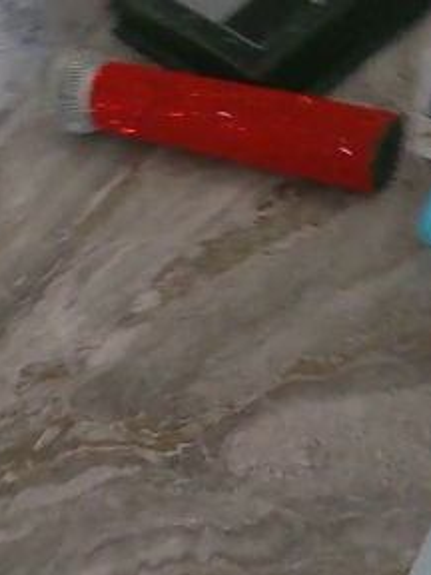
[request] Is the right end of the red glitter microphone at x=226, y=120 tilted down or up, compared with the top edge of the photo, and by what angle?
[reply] down by 13°
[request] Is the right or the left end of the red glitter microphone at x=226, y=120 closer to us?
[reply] right
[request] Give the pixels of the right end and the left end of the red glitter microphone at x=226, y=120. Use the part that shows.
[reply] x=398, y=161 and x=52, y=81
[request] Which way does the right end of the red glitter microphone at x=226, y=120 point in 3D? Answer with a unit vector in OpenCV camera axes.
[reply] x=0.85, y=0.29, z=-0.45
